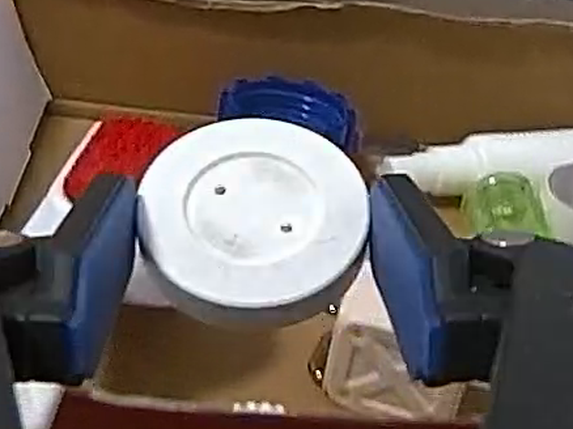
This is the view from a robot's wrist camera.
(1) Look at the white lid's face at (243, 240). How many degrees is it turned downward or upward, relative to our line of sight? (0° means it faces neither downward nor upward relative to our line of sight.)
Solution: Up by 29°.
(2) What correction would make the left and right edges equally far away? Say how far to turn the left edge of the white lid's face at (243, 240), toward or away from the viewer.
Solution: 0°.
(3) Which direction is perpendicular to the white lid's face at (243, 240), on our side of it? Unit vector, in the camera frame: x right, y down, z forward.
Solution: (0.04, -0.51, -0.86)
